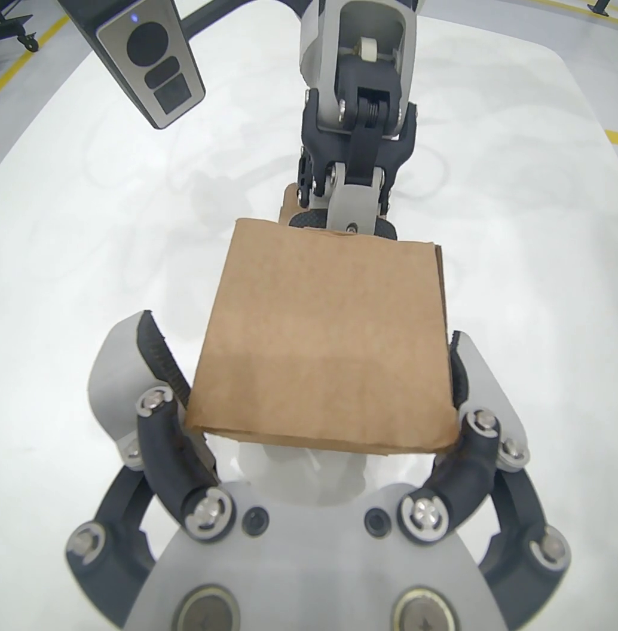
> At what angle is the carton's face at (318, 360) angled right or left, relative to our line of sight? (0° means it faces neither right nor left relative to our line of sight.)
right by 4 degrees
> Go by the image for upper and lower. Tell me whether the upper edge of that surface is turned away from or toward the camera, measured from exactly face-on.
away
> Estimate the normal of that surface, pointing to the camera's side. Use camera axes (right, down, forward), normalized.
x=0.03, y=-0.37, z=-0.93
